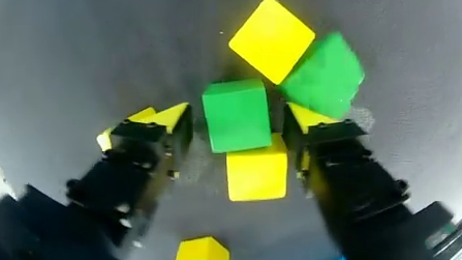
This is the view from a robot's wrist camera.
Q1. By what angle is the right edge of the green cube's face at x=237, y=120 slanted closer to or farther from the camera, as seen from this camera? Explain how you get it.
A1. Normal (right, down, forward): (-0.06, 0.38, -0.92)
Result: closer by 2°

